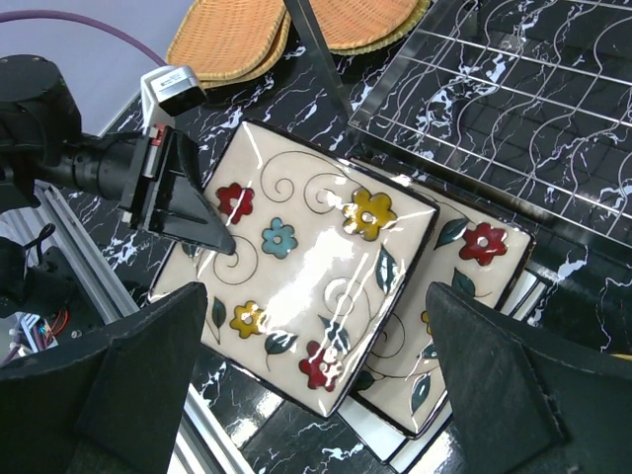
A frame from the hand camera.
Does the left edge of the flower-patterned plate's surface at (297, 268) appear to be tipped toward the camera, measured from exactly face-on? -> no
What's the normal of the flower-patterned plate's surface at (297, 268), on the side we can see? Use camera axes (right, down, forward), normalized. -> (-0.24, -0.11, -0.96)
